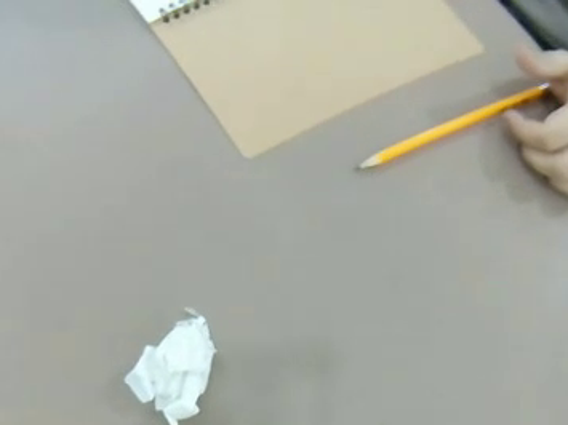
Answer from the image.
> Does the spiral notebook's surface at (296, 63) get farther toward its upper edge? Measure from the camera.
yes
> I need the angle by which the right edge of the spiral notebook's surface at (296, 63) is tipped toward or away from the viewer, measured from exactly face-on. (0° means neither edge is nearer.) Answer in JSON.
{"direction": "away", "degrees": 5}
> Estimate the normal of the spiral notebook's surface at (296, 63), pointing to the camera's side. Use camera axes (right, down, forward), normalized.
[0.05, -0.36, -0.93]
